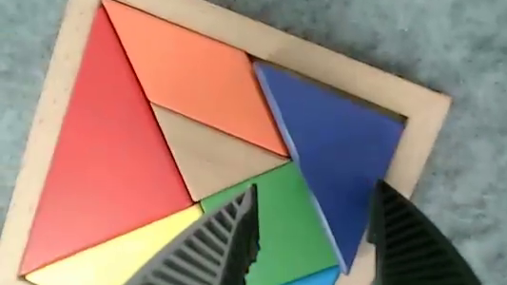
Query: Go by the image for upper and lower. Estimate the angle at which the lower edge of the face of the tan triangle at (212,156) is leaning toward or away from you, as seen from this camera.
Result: away by 8 degrees
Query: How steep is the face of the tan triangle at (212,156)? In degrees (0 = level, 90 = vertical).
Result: 1 degree
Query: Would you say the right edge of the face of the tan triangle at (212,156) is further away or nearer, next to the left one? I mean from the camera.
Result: nearer
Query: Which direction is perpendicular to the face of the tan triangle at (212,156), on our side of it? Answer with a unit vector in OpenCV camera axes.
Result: [-0.23, 0.10, -0.97]
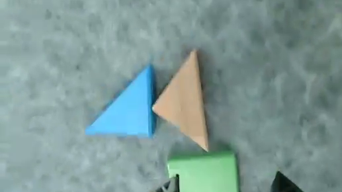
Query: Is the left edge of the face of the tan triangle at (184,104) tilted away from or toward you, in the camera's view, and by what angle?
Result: away by 7 degrees
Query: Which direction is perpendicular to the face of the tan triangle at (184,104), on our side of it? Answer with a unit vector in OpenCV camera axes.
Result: [-0.17, 0.08, -0.98]
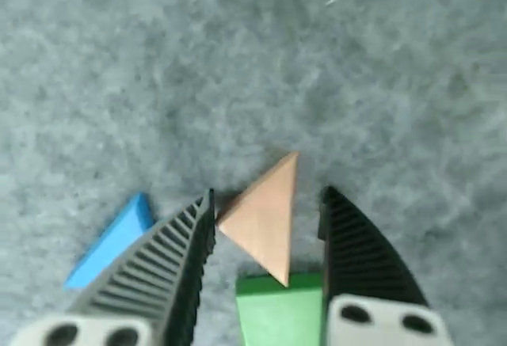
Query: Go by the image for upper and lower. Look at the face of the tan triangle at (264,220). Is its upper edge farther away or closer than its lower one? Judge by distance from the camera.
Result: closer
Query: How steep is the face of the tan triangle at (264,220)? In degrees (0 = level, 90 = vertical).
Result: 3 degrees
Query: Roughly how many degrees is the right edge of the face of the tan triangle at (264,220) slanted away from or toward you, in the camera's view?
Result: away by 3 degrees
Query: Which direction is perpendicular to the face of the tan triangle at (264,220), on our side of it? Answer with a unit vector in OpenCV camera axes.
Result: [0.02, 0.42, -0.91]
